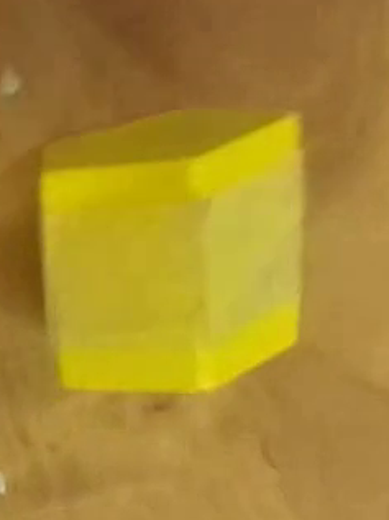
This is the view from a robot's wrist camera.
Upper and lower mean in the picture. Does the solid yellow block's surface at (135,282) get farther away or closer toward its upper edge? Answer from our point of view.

closer

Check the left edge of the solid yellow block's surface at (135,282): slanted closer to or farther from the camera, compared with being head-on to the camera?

farther from the camera

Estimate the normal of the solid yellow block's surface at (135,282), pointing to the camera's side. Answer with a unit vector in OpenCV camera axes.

(-0.38, 0.28, -0.88)

